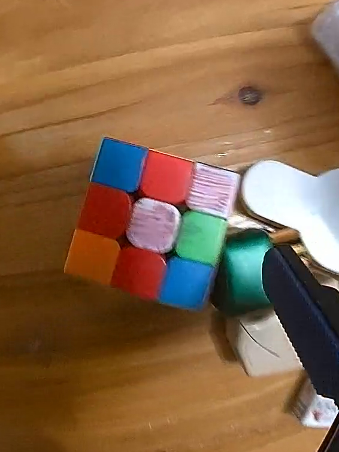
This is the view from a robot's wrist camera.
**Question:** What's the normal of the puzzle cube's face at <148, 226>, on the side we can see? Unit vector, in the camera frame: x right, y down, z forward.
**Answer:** x=0.08, y=0.03, z=-1.00

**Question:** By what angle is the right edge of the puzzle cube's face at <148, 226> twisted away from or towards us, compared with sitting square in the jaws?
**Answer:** Towards by 4°.

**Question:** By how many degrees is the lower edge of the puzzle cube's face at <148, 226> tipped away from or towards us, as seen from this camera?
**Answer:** Away by 2°.

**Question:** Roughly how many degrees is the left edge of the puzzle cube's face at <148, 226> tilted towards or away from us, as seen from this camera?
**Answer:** Towards by 1°.

